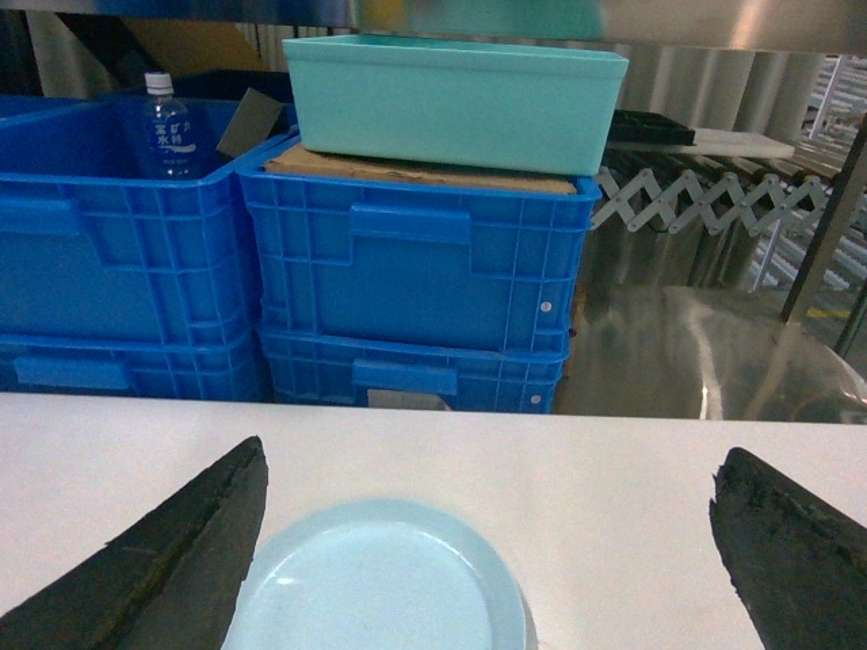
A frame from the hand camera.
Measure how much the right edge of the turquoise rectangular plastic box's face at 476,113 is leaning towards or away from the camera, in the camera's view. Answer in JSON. {"direction": "towards", "degrees": 7}
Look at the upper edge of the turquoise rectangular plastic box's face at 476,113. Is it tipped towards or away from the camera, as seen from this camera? towards
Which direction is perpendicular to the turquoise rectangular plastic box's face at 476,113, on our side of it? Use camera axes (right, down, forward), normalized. [-0.18, 0.53, -0.83]
